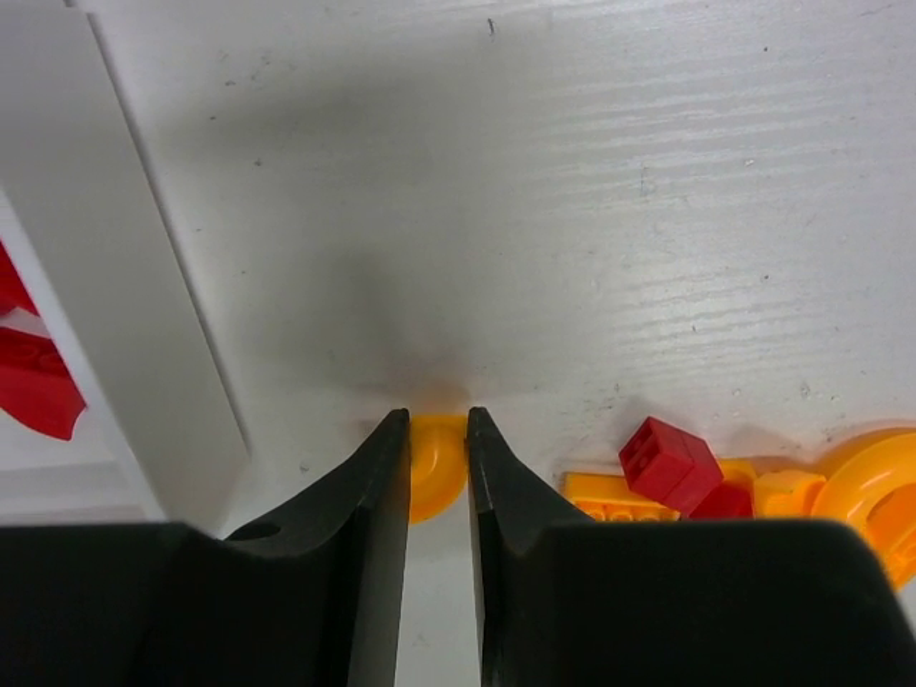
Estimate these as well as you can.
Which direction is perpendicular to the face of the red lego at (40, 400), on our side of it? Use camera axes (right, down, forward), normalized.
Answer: (-0.01, 0.40, -0.92)
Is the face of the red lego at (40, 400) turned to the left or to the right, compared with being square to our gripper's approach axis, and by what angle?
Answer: 0 degrees.
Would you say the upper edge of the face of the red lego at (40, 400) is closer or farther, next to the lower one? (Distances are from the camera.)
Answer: Closer.
